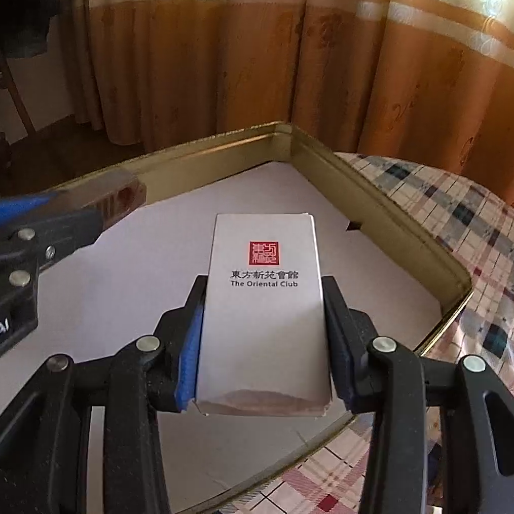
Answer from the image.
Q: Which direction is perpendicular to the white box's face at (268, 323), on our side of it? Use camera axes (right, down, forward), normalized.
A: (0.01, -0.59, -0.81)
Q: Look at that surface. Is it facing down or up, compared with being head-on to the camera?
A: up
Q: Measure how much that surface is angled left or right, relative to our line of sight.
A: right by 3°
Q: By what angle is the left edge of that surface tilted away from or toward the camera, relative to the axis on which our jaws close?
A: toward the camera by 1°
